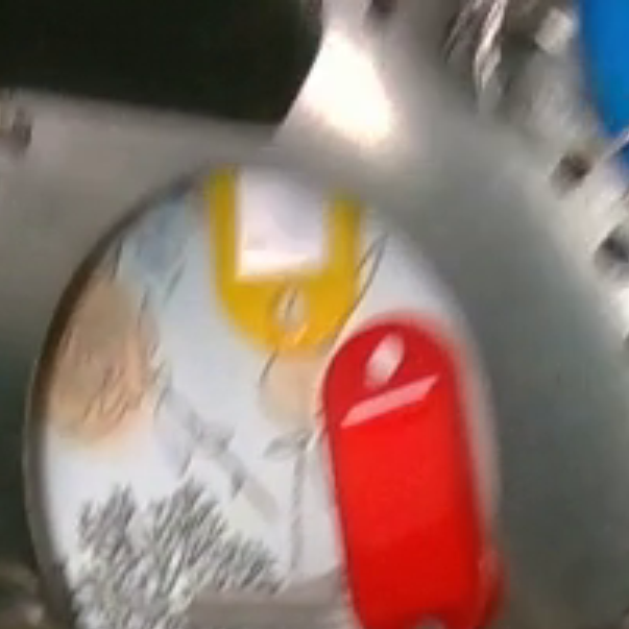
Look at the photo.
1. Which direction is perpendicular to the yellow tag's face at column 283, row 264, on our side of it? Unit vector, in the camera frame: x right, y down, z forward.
(-0.51, -0.11, -0.85)
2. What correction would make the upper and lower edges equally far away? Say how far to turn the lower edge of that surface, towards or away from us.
Turn it away from us by 10°
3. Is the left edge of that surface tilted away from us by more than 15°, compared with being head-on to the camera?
Yes
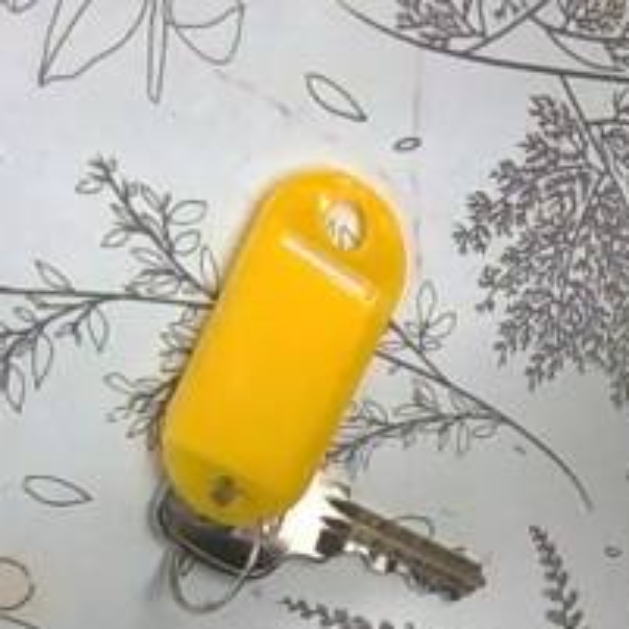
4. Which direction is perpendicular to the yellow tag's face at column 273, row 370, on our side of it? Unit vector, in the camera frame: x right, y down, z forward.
(0.36, 0.02, -0.93)
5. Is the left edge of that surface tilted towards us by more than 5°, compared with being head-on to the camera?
Yes
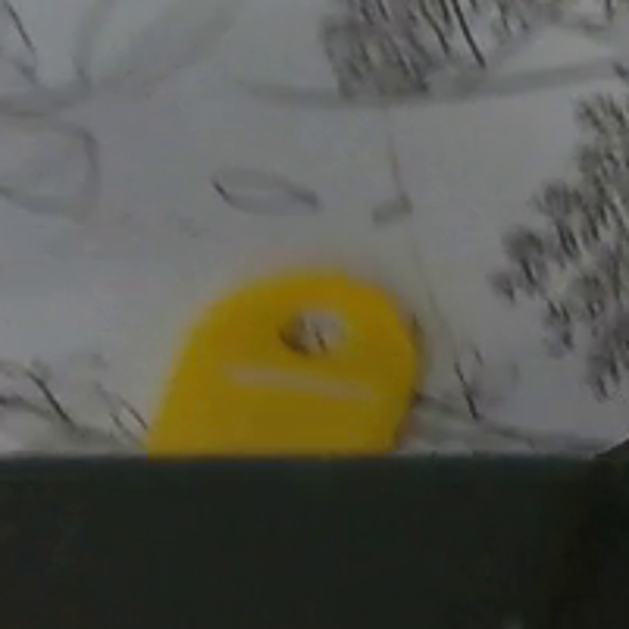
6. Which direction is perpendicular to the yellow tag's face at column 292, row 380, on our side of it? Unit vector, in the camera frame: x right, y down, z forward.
(-0.02, 0.40, -0.92)
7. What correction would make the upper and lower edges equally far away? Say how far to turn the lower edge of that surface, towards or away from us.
Turn it towards us by 26°
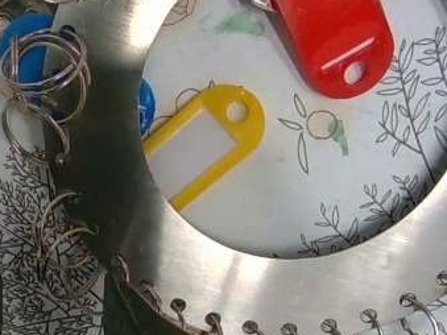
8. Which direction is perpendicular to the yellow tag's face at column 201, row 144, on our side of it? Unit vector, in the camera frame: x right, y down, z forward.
(0.15, 0.20, -0.97)
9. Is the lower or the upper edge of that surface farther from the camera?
Lower
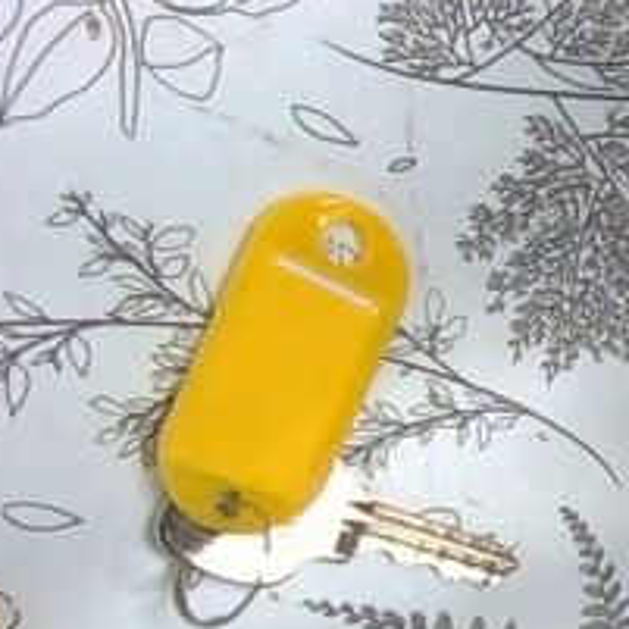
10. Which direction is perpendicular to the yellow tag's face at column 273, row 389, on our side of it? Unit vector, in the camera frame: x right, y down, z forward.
(0.32, 0.04, -0.95)
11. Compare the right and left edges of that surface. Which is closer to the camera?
Left
